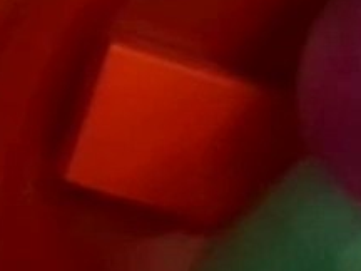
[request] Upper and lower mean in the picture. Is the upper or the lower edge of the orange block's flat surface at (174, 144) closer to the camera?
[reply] the upper edge
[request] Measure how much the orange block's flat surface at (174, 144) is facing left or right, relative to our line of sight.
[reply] right by 9°
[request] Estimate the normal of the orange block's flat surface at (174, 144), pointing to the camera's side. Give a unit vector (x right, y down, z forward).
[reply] [0.15, 0.28, -0.95]
